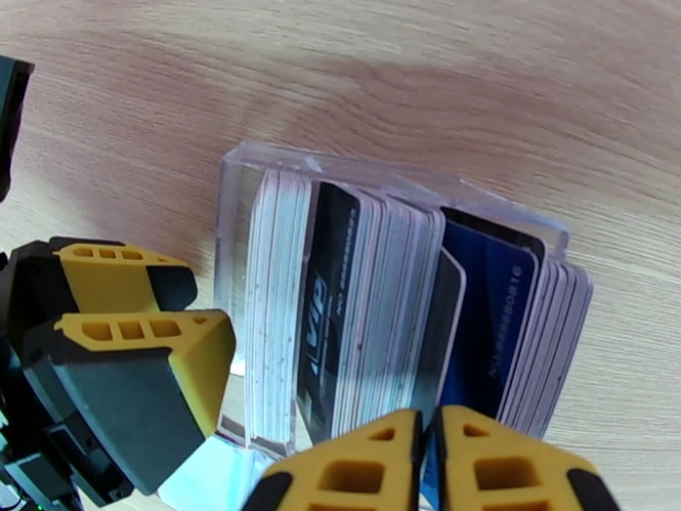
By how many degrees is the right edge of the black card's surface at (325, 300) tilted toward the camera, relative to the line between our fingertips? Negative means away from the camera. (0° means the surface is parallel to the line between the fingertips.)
44
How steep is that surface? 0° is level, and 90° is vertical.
43 degrees
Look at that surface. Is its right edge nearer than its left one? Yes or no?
yes
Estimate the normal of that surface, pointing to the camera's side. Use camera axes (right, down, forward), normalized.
x=-0.82, y=0.04, z=-0.58
